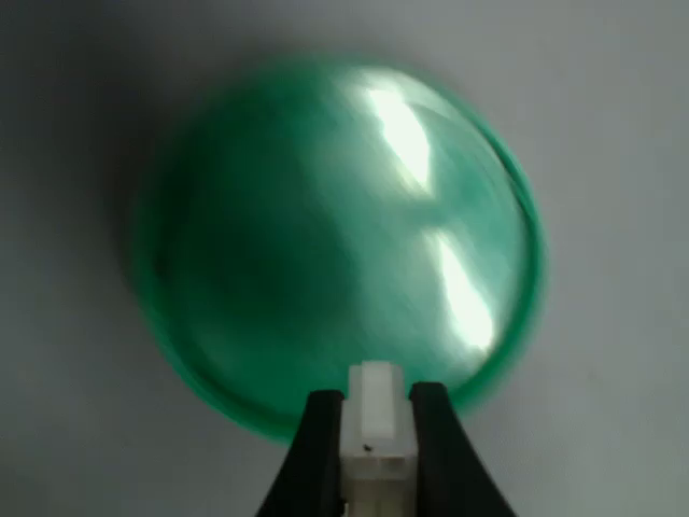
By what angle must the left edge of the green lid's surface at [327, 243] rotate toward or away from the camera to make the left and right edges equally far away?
Turn it away from the camera by 1°.
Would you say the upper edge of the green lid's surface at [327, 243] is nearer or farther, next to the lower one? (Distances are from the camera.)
Nearer.
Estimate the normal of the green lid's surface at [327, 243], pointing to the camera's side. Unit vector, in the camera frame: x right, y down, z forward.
(0.05, 0.36, -0.93)
